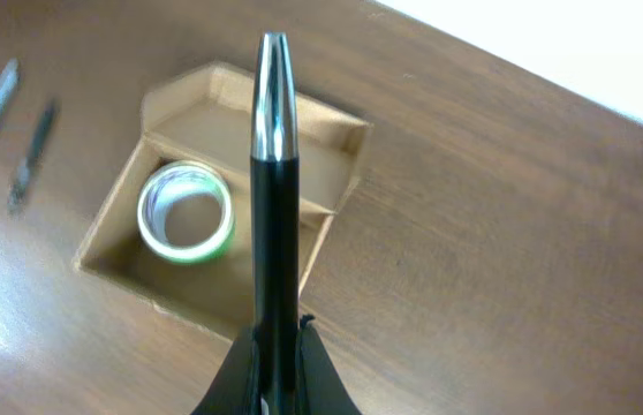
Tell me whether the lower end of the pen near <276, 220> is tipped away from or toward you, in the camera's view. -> away from me
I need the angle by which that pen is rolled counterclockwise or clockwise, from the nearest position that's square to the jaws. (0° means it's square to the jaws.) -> counterclockwise by 1 degree
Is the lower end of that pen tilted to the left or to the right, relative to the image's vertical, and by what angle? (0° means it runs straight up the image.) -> to the right by 1 degree
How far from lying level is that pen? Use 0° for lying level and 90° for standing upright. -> 28 degrees
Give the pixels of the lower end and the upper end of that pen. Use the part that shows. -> <279, 414> and <273, 32>
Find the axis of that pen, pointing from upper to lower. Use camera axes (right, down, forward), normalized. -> x=-0.02, y=0.96, z=0.27
